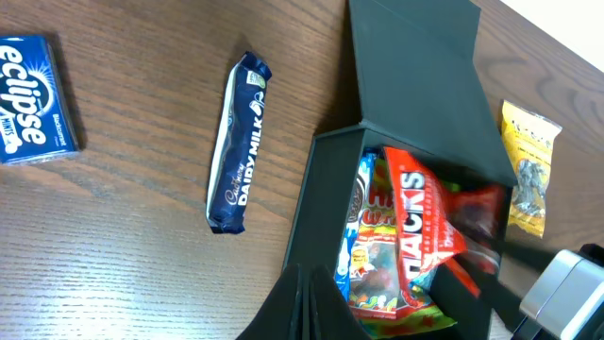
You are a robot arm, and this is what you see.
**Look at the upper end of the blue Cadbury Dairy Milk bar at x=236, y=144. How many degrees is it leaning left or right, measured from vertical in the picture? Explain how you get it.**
Ends: upper x=252, y=53; lower x=221, y=233
Result: Right by 10°.

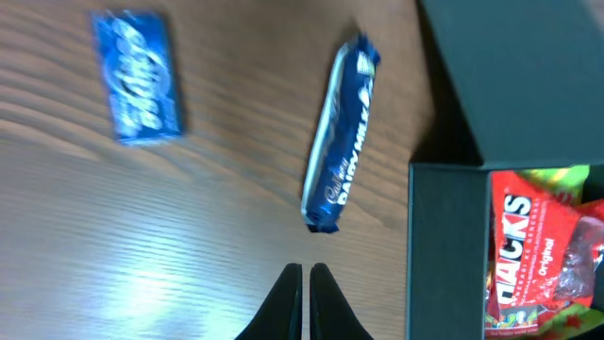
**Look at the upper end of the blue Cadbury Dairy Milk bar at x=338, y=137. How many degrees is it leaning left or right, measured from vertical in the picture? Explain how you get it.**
Ends: upper x=363, y=35; lower x=315, y=232
Result: Right by 14°.

